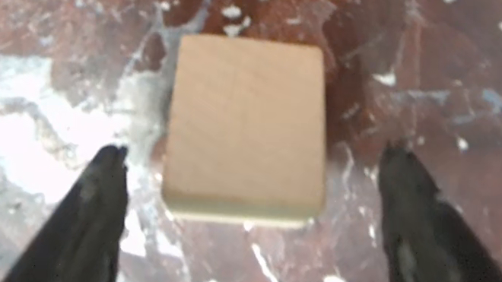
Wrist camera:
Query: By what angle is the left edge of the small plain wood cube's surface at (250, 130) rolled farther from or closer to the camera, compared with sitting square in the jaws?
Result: 3° closer to the camera
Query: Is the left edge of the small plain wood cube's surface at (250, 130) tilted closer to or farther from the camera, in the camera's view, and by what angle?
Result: 4° closer to the camera
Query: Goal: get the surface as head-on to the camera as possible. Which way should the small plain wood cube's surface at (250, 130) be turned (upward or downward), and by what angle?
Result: turn it 5° downward
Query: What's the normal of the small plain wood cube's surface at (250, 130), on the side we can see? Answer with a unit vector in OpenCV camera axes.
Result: [0.06, -0.07, -1.00]
